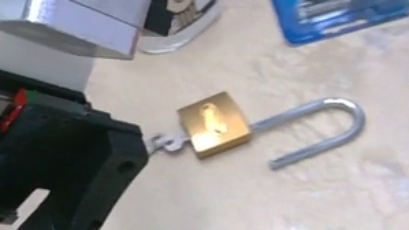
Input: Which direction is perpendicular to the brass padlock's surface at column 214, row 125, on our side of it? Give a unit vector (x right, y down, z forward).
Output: [-0.18, -0.66, -0.73]
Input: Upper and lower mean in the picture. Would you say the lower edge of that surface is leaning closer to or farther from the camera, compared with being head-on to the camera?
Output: Closer to the camera
